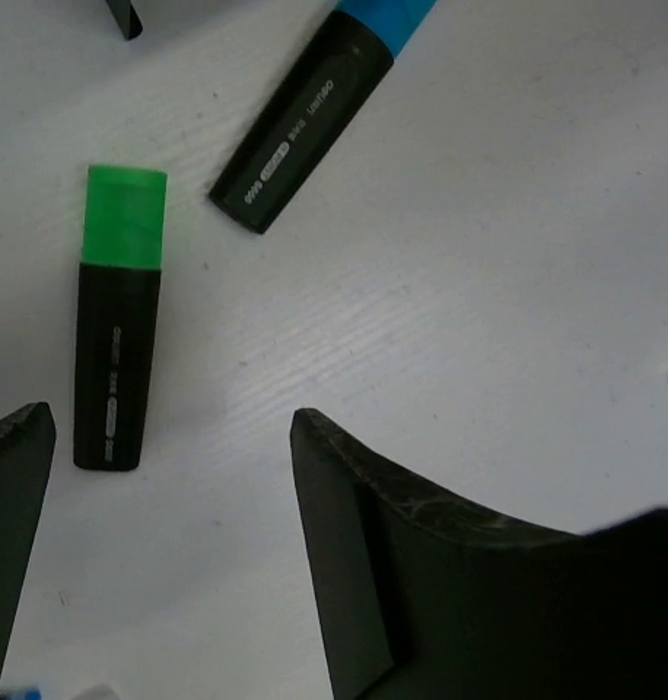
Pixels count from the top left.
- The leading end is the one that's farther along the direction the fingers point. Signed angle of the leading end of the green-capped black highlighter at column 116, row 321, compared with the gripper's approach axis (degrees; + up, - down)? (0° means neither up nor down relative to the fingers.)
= 52
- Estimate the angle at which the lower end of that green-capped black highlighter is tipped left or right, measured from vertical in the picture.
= 5° left.
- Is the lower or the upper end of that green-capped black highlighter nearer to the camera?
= Upper.
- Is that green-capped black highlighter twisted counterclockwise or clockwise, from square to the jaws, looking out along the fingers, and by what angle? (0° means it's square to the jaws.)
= 9° clockwise.
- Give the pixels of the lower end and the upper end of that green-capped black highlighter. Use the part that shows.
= column 103, row 470 and column 131, row 167
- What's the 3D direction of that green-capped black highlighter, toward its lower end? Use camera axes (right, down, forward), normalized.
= x=-0.17, y=0.97, z=0.17
